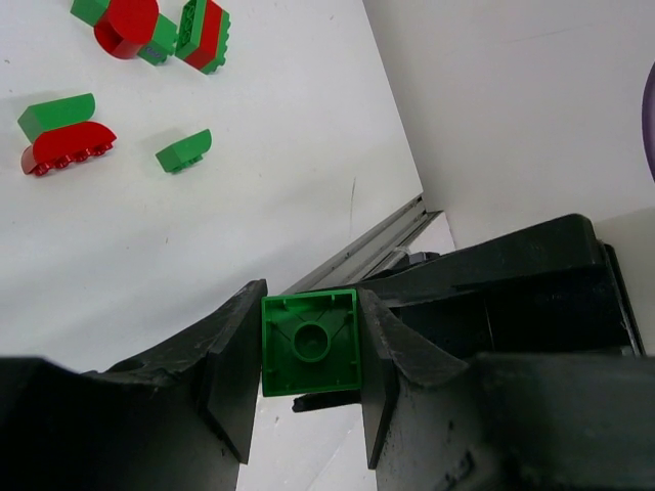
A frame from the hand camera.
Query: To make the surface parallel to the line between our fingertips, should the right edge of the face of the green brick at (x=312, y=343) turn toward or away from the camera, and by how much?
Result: turn it toward the camera by 2 degrees
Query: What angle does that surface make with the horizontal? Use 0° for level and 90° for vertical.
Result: 47 degrees
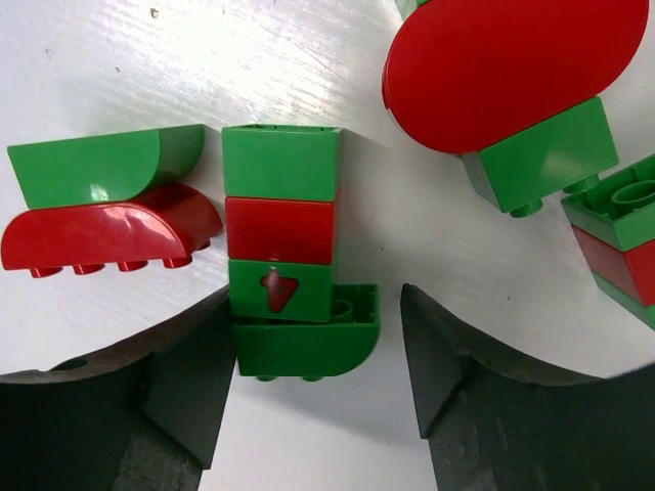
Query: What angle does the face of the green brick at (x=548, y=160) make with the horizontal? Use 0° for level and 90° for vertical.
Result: 2 degrees
